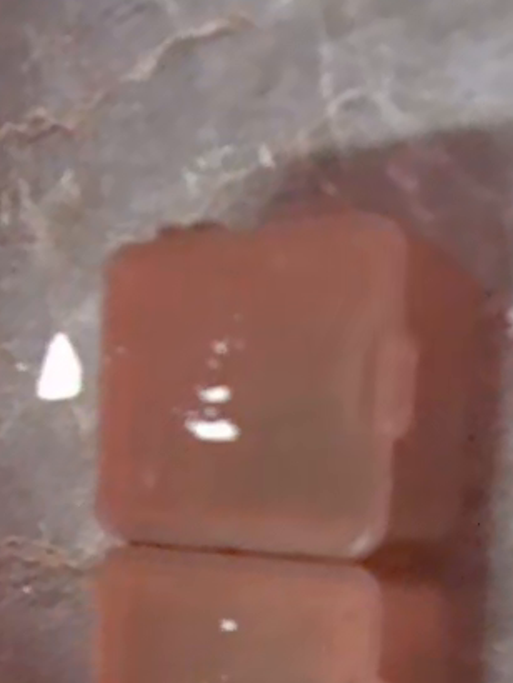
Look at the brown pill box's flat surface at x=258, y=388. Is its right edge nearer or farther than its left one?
Nearer.

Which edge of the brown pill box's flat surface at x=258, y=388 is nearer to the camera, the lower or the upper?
Lower.

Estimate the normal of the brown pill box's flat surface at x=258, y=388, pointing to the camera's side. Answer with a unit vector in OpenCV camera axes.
[-0.66, -0.19, -0.73]

